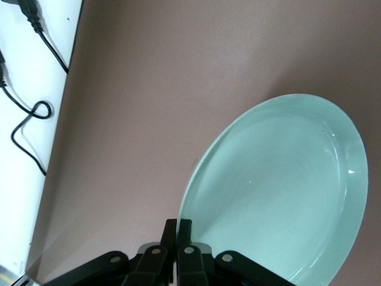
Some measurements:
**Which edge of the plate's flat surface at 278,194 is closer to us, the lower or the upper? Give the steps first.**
Normal (right, down, forward): x=0.33, y=0.21, z=-0.92
Result: upper

